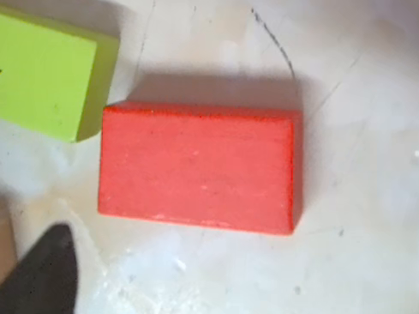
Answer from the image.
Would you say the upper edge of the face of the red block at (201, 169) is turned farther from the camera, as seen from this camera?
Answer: No.
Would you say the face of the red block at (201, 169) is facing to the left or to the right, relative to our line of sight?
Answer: Left.
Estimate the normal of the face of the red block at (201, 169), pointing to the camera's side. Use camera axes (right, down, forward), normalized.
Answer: [-0.29, 0.20, -0.94]
